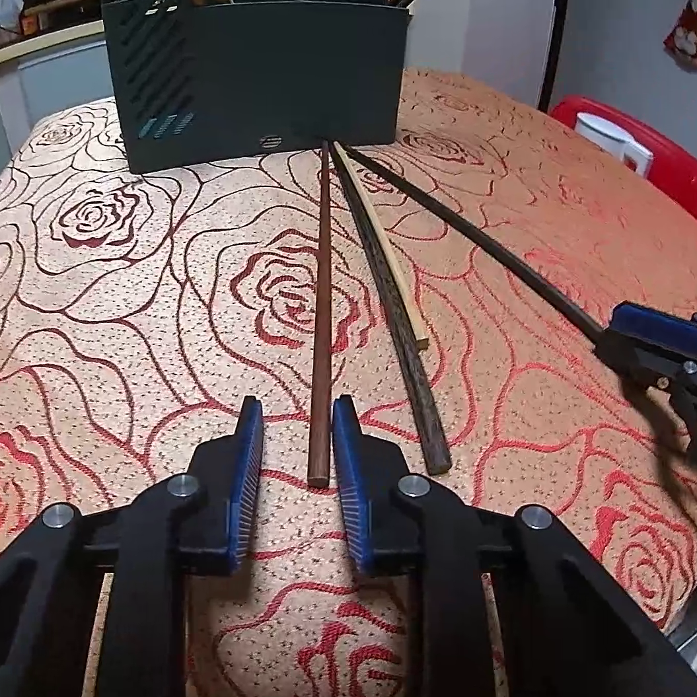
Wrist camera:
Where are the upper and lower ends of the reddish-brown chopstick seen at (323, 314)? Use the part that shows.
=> (325, 141) and (317, 487)
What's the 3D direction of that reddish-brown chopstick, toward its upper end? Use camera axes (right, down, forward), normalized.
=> x=-0.02, y=-0.76, z=0.65
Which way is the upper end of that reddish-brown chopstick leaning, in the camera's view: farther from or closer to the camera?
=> farther from the camera
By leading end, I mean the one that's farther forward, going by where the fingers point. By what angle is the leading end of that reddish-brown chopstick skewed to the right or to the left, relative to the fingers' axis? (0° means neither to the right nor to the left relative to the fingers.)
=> 5 deg to the right
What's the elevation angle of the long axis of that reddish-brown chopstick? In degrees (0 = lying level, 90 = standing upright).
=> 0 deg
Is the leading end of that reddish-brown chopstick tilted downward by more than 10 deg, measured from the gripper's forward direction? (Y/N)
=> N
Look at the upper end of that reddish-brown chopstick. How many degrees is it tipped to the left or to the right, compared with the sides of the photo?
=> 1 deg to the right
